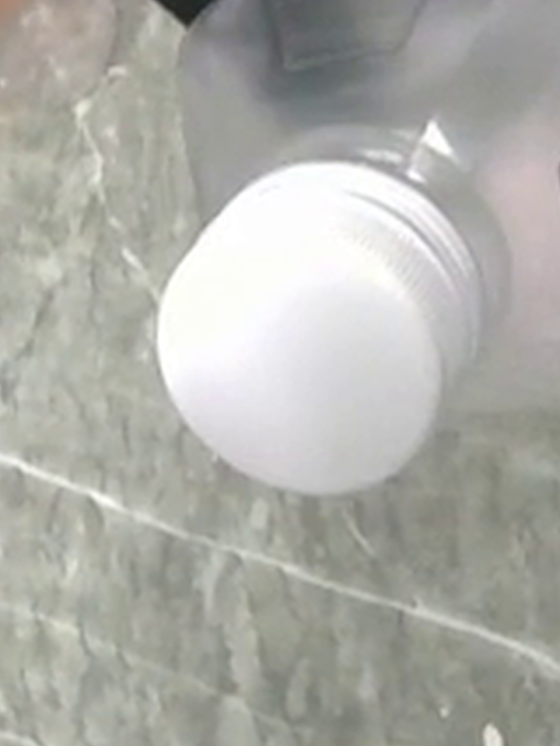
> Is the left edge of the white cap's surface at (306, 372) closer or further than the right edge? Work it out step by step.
Normal (right, down, forward): (-0.34, 0.44, -0.83)
Result: further
